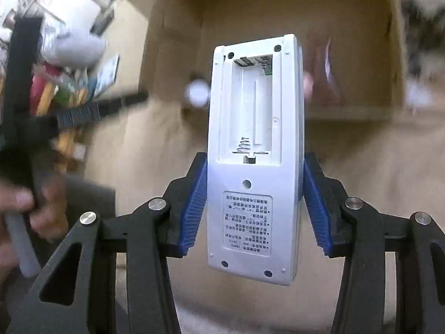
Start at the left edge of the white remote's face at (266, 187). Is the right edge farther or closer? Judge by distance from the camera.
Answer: Closer
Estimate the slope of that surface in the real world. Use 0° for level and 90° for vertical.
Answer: 11 deg
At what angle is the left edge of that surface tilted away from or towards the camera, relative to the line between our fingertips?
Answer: Away from the camera by 21 deg
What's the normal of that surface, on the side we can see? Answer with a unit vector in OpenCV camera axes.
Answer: (-0.48, 0.00, -0.88)
